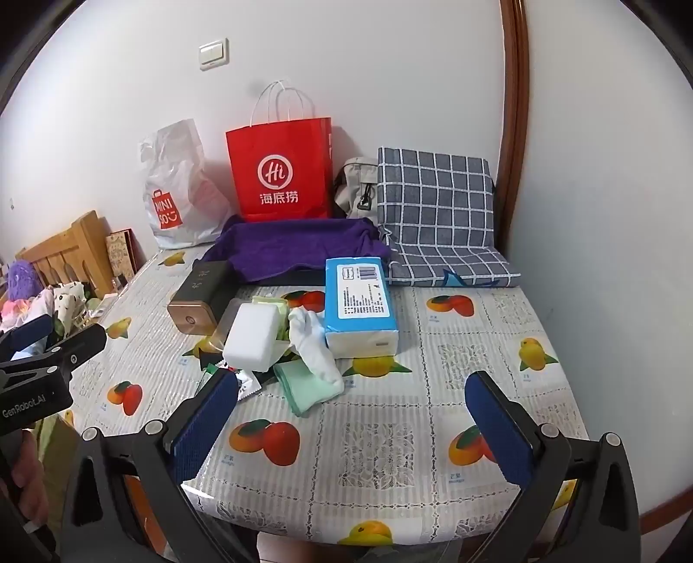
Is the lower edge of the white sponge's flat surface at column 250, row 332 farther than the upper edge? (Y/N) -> N
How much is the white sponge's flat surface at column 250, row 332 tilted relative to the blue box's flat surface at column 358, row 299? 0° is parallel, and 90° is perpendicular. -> 5°.
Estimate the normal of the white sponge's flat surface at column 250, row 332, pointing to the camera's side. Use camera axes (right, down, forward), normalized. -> [0.00, -0.72, -0.69]
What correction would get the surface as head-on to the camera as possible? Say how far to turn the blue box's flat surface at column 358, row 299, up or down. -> Turn it 47° down.
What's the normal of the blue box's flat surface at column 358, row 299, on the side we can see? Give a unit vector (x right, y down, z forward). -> [-0.02, -0.78, -0.63]
